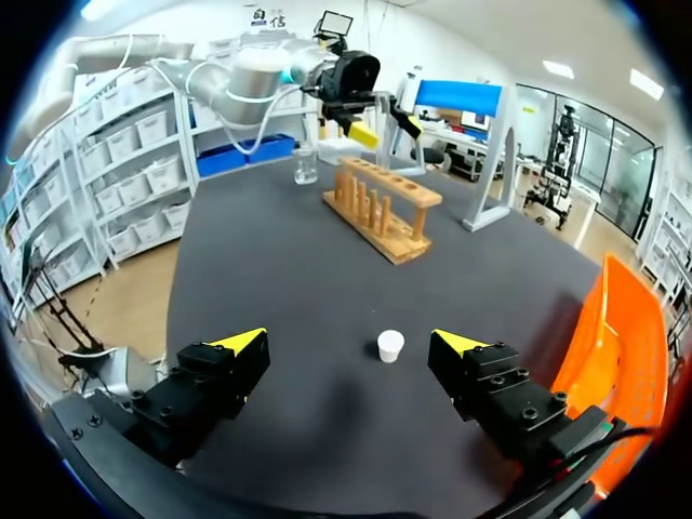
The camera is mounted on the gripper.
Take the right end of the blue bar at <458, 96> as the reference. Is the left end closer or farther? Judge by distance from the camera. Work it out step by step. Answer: Ends: left <415, 92>; right <501, 103>
Axis, right to left (right, down, forward): [-0.44, -0.56, 0.70]
Result: Farther.
